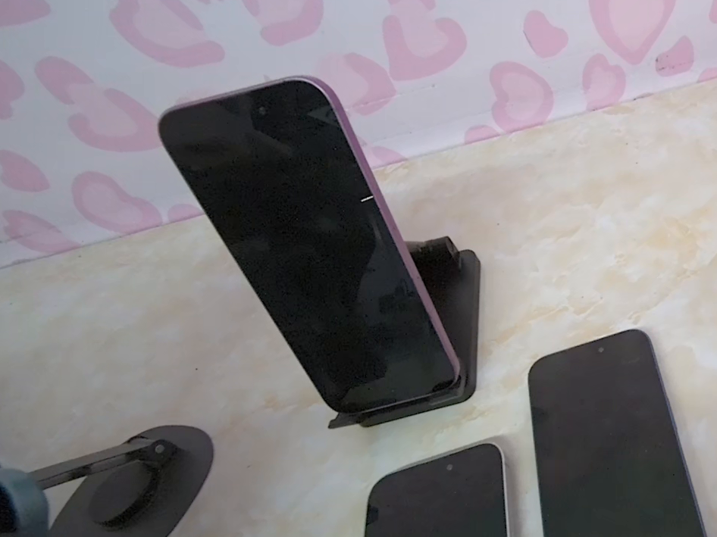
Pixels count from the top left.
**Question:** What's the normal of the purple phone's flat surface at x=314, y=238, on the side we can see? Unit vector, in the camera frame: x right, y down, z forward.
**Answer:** (-0.34, 0.40, -0.85)

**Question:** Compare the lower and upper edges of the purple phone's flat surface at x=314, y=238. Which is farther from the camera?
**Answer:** the lower edge

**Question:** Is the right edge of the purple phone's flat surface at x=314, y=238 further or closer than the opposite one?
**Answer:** closer

